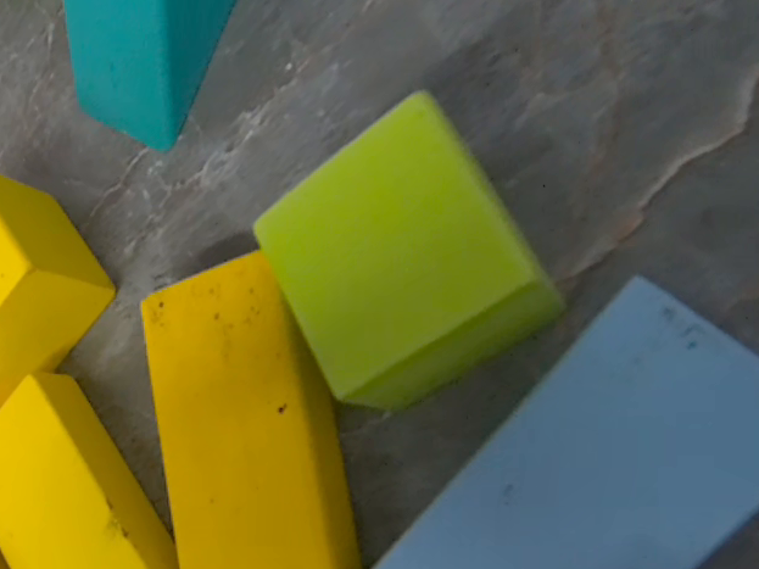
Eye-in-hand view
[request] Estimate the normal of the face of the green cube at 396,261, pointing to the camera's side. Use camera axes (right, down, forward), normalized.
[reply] x=-0.30, y=-0.16, z=-0.94
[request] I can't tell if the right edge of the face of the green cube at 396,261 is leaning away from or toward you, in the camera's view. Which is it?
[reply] Toward.
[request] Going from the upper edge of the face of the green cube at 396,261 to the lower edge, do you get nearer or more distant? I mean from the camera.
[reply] Nearer.
